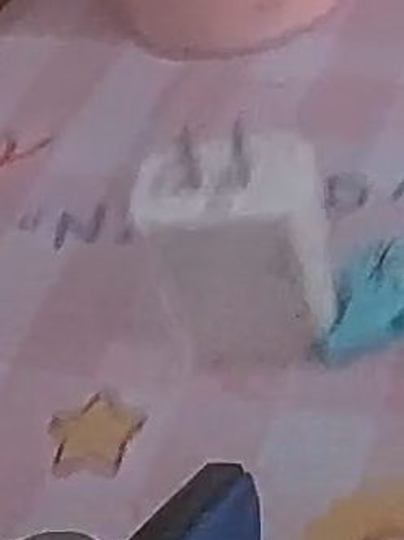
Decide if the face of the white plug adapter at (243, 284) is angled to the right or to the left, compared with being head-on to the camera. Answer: to the left
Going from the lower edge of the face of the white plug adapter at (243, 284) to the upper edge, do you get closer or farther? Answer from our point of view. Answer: closer
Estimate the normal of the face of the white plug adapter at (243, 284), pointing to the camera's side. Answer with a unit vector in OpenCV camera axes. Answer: (-0.16, 0.69, -0.71)
